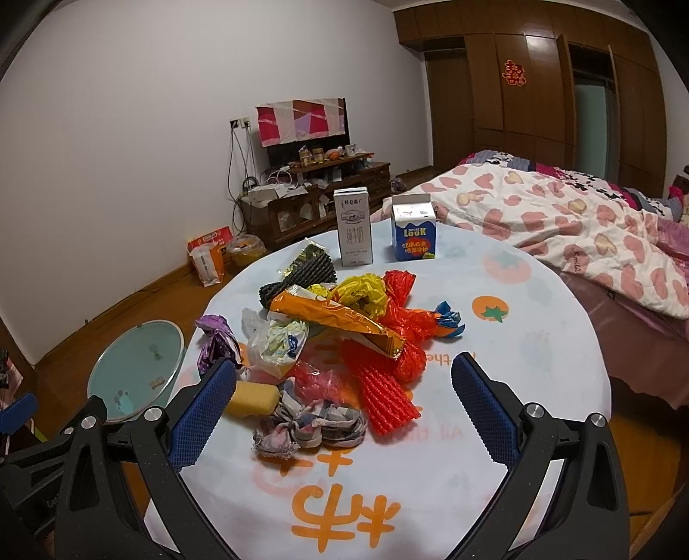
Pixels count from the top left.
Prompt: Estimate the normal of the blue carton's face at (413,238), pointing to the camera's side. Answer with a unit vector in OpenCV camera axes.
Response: (-0.02, 0.52, -0.85)

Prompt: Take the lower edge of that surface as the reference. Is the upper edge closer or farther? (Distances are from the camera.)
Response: Closer

